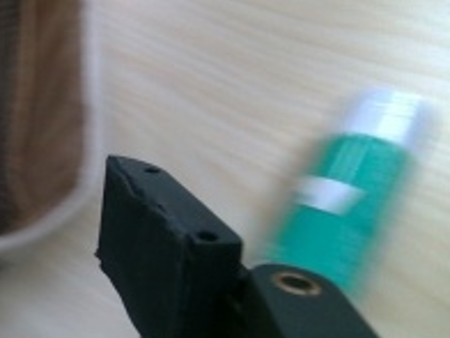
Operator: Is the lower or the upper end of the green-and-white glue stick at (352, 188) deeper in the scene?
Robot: The upper end.
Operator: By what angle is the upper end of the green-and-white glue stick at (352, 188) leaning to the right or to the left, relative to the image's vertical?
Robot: To the right by 29°.
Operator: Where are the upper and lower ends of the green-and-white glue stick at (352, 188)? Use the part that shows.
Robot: (406, 92) and (303, 275)
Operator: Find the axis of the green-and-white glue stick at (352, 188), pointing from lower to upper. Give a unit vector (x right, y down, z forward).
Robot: (0.42, -0.65, 0.64)
